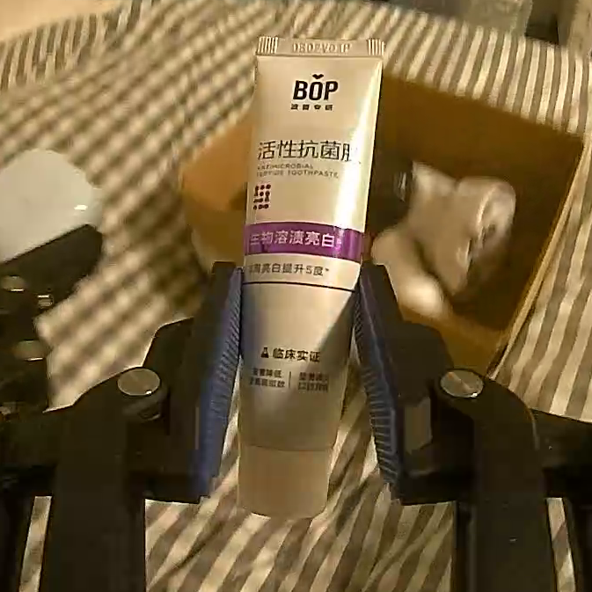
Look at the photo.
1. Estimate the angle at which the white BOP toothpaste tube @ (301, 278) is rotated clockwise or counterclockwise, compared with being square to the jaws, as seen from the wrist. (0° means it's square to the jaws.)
6° CW.
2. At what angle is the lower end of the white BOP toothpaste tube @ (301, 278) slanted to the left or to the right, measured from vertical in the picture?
5° left.
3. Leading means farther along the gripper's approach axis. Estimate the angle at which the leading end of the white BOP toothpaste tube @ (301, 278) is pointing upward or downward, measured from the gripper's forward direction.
67° up.
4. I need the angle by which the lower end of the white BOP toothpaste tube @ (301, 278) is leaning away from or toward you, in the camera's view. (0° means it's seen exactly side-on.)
7° away.
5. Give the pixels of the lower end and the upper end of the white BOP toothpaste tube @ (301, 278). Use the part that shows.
(277, 518) and (323, 35)
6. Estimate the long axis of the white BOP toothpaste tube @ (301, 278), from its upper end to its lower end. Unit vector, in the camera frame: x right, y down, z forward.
x=-0.09, y=0.99, z=0.13
